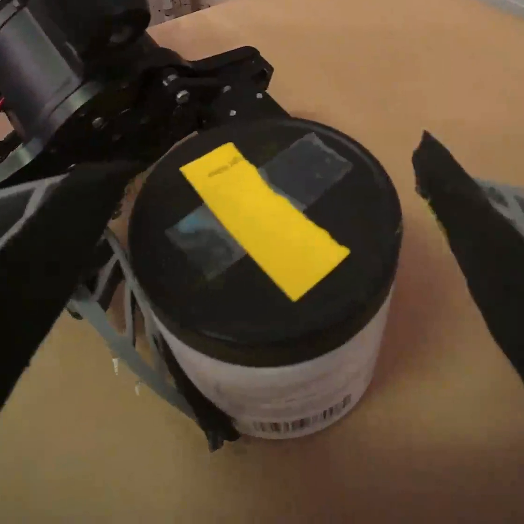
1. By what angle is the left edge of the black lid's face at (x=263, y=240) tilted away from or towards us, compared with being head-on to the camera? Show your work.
Normal (right, down, forward): x=-0.08, y=-0.46, z=-0.89
Result: 5 degrees away from us
